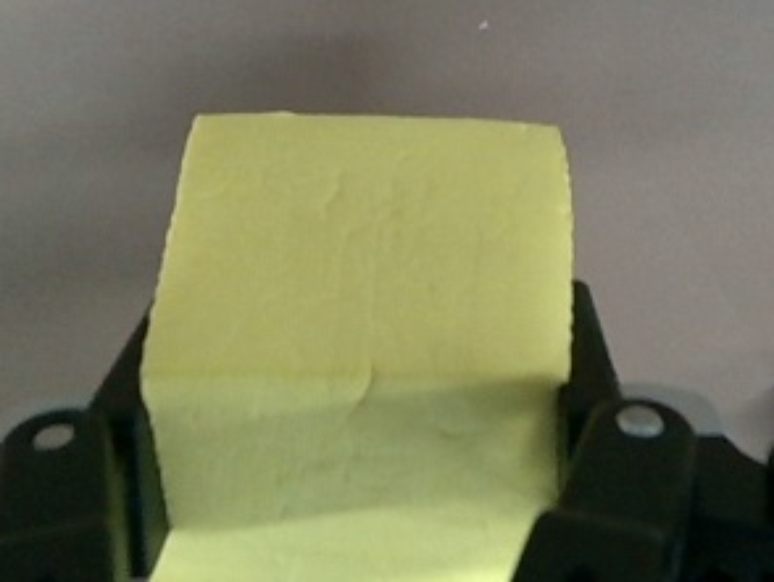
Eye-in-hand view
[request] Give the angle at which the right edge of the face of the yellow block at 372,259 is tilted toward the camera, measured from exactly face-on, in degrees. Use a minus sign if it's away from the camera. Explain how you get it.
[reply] Normal (right, down, forward): (-0.02, -0.48, -0.88)
Result: 2
